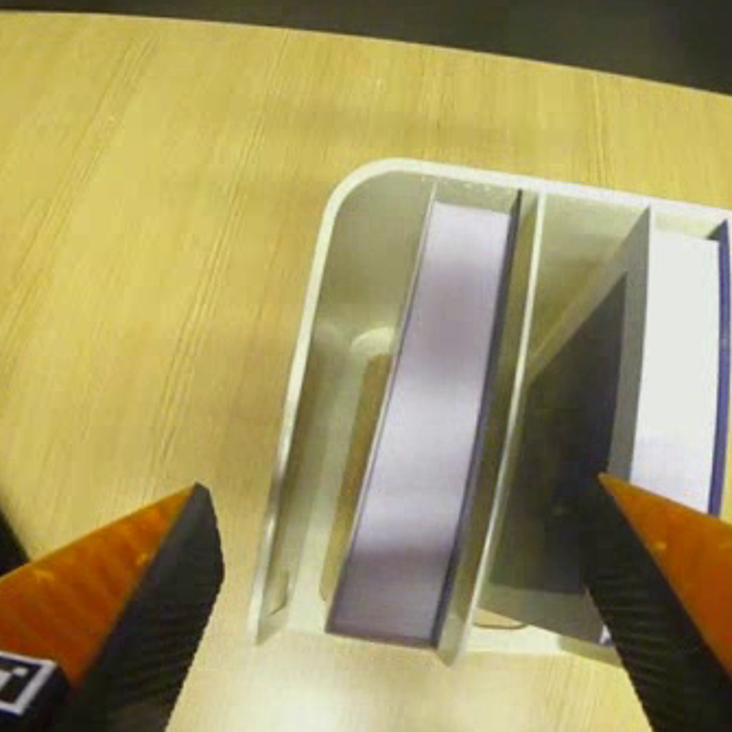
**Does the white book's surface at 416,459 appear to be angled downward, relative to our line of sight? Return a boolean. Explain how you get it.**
Normal (right, down, forward): (-0.02, -0.30, -0.95)
Result: false

